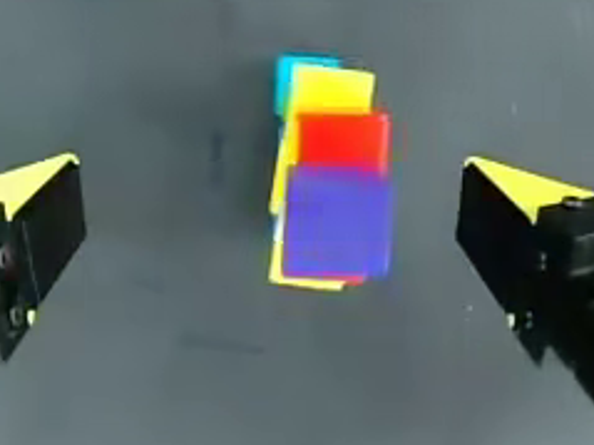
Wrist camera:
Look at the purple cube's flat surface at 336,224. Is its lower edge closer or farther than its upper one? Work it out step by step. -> Normal (right, down, forward): [-0.02, 0.24, -0.97]
Result: farther
